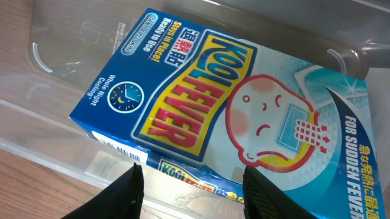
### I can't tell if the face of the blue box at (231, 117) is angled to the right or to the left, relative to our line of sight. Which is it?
Right

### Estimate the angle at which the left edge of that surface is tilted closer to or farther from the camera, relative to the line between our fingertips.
5 degrees closer

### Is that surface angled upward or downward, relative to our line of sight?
Up

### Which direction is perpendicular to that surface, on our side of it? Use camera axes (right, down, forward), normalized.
x=0.09, y=-0.38, z=-0.92

